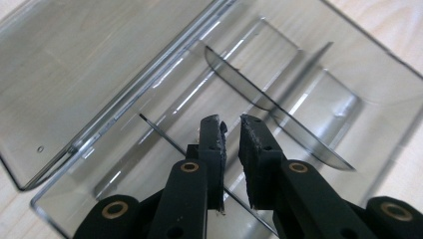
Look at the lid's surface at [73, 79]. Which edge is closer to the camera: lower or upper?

lower

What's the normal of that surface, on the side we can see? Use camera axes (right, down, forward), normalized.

x=0.08, y=-0.17, z=-0.98

